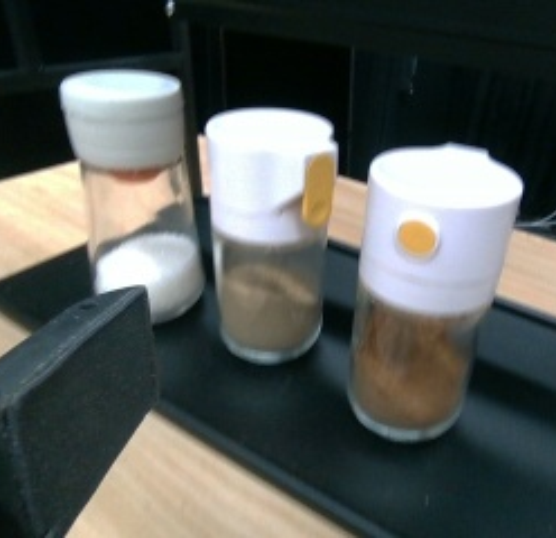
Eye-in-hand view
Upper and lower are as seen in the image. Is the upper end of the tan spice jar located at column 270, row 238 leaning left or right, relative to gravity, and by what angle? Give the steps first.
Ends: upper column 270, row 108; lower column 271, row 364
Axis, lower to upper (right, down, forward): x=0.01, y=-0.80, z=-0.60
Up: x=0.00, y=-0.86, z=-0.50
Result: 0°
